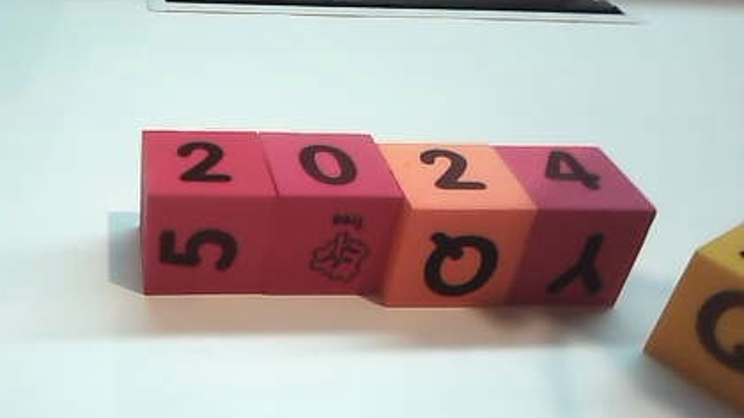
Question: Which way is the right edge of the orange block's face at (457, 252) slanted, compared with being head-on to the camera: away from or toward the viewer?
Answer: away

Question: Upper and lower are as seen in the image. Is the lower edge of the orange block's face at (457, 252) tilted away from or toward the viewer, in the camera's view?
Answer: away

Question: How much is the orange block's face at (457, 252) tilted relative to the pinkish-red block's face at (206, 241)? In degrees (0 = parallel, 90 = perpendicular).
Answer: 1 deg

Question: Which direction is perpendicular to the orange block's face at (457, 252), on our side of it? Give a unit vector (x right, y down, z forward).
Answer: x=0.26, y=0.56, z=-0.79

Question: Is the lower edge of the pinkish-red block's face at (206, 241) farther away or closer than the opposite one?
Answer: farther away

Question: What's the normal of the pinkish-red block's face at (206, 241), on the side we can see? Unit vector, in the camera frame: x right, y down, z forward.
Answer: x=0.25, y=0.58, z=-0.78

